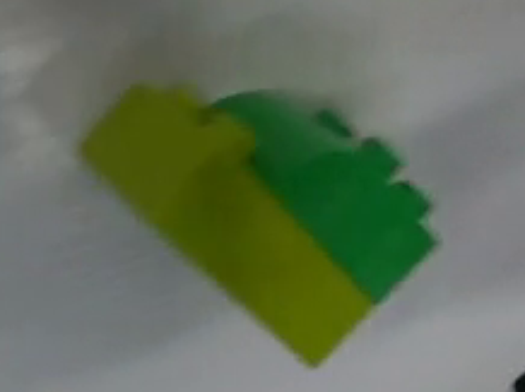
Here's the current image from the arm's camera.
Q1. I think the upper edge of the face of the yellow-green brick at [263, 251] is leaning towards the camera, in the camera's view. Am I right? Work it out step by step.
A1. Normal (right, down, forward): [0.43, 0.46, -0.78]
Result: yes

